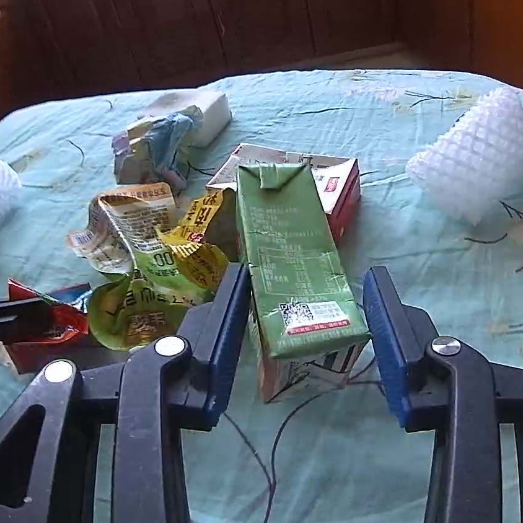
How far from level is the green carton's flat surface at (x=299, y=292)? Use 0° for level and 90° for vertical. 18°.
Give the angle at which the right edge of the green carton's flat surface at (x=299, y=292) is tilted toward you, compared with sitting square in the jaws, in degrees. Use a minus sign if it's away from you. -7
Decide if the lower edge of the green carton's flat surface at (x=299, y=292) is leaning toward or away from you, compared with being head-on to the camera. Toward me.
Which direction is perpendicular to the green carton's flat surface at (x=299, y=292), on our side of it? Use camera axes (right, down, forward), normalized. x=0.05, y=-0.69, z=-0.73
